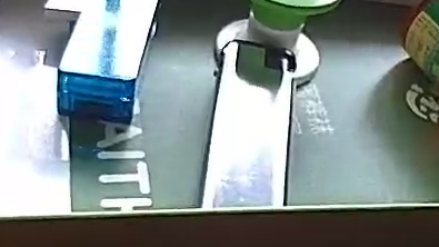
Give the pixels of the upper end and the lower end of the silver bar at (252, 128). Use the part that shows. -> (260, 44) and (245, 212)
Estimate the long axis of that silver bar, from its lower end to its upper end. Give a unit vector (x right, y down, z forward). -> [0.09, -0.69, 0.72]
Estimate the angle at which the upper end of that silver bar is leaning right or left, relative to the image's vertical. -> right by 5 degrees
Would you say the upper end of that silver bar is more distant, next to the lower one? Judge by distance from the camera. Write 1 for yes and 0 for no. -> 1
